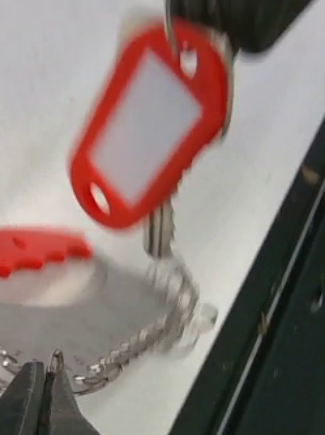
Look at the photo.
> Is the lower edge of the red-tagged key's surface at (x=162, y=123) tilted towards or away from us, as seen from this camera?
Away
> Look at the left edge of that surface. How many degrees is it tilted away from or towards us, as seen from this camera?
41 deg away
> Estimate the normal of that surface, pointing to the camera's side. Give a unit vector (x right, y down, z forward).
x=-0.64, y=0.34, z=-0.69
